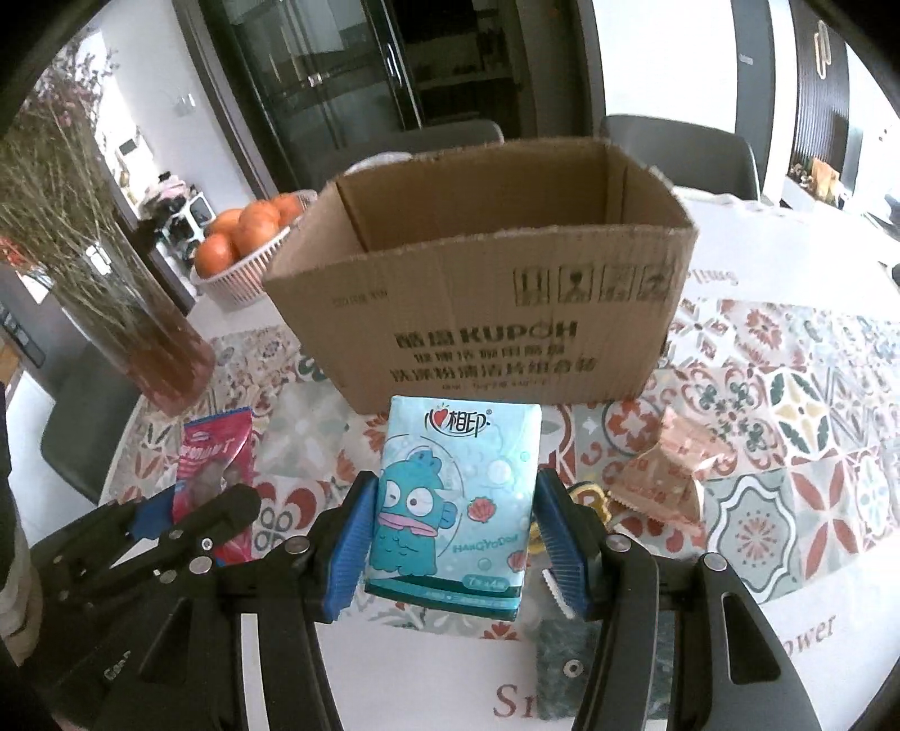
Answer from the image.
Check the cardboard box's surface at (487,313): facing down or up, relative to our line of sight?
down
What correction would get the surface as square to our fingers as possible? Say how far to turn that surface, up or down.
turn it up by 42°
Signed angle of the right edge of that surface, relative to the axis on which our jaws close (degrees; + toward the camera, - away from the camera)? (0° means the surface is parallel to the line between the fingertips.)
3
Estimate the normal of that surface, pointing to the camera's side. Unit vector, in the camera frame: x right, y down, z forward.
(-0.07, 0.80, -0.59)
